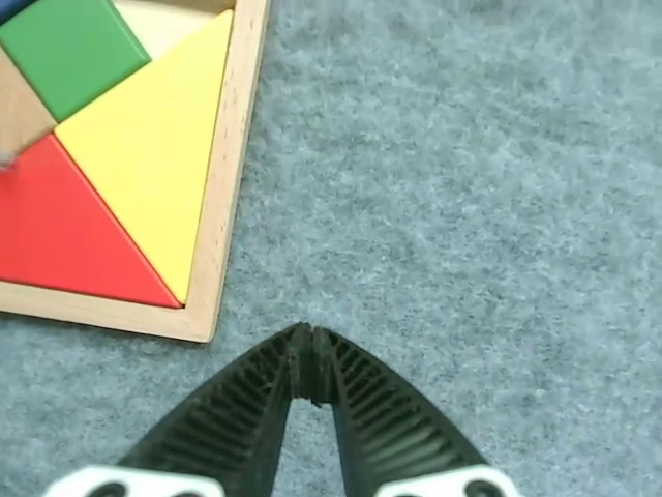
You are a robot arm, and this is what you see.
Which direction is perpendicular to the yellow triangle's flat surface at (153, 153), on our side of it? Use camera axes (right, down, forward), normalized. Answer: (0.06, 0.03, -1.00)
